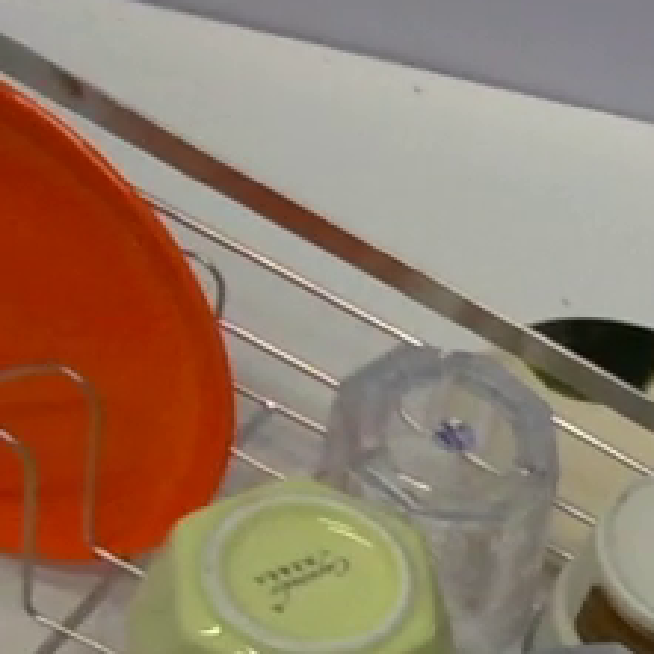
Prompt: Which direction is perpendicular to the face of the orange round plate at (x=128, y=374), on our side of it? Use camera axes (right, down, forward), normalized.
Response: x=-0.49, y=0.28, z=-0.83

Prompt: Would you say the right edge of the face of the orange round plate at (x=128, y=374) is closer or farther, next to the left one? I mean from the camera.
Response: closer

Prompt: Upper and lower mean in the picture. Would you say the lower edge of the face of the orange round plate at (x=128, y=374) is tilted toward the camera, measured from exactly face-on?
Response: no

